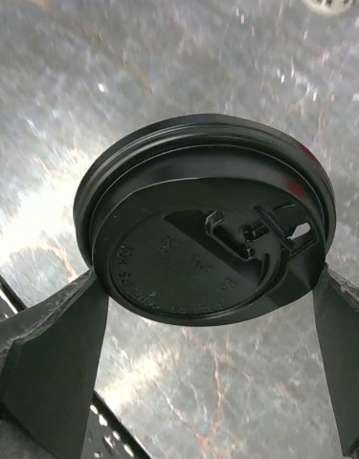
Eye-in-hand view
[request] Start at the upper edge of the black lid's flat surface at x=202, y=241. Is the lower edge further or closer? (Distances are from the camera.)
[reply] further
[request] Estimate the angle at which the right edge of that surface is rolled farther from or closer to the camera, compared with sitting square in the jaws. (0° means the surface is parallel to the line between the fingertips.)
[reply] 5° farther
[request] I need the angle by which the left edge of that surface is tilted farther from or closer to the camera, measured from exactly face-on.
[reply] 5° closer
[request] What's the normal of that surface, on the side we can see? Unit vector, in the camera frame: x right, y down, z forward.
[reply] (0.02, 0.65, -0.76)
